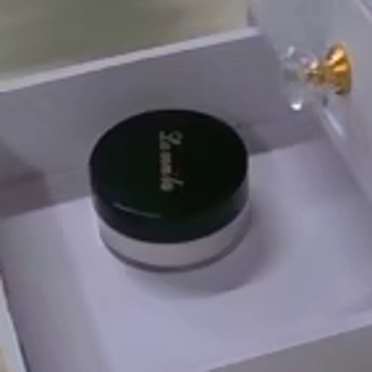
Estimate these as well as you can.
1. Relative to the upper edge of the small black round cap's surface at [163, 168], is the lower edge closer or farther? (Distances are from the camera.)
closer
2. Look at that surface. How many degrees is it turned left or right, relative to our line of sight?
8° left
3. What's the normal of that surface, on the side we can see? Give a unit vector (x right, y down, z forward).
[-0.08, -0.68, -0.73]
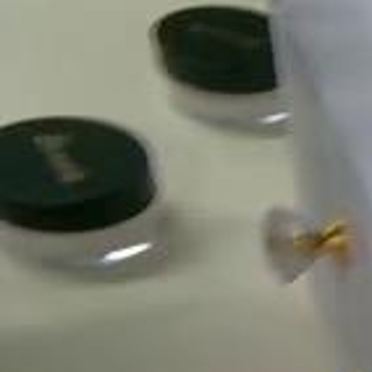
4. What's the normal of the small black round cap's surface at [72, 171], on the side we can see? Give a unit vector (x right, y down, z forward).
[-0.13, -0.78, -0.61]
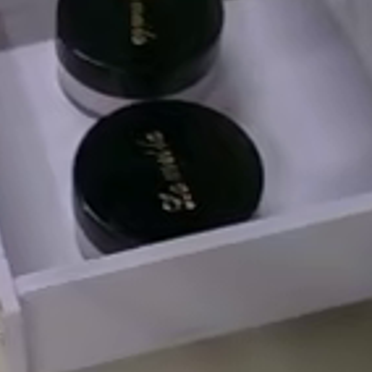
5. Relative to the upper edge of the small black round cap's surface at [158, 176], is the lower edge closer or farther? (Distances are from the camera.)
closer
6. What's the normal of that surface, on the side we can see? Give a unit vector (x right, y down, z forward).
[0.00, -0.56, -0.83]
